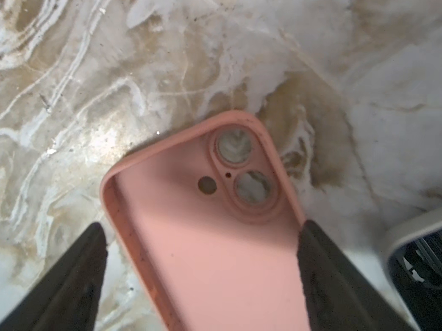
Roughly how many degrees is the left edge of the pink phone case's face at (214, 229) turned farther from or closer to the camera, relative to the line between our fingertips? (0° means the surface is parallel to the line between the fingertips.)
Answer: farther by 11 deg
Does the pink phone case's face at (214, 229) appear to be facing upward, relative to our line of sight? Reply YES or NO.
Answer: NO
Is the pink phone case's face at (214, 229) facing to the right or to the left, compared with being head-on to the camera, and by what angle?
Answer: left by 11 deg
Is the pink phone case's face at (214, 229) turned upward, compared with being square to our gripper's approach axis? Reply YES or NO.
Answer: YES
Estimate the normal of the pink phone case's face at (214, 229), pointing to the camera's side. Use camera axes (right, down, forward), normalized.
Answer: [-0.13, 0.42, -0.90]
